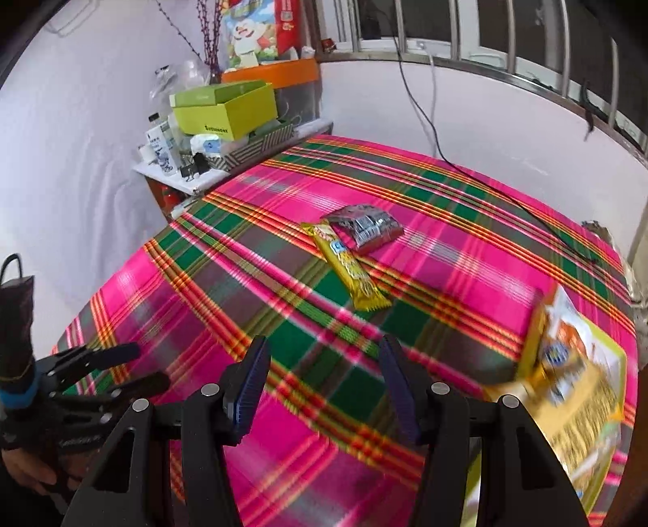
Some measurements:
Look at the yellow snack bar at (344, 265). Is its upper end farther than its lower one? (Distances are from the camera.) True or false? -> true
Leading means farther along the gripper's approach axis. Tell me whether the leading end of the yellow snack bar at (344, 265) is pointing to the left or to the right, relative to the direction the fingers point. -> left
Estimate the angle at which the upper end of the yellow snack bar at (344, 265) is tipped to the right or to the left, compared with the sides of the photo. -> 35° left
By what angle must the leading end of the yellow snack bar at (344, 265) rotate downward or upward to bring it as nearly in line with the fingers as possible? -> turn it 36° down
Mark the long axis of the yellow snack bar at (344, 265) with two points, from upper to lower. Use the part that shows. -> (310, 217) and (378, 314)
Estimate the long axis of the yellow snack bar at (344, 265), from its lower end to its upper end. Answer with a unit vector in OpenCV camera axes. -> x=-0.42, y=-0.67, z=0.61
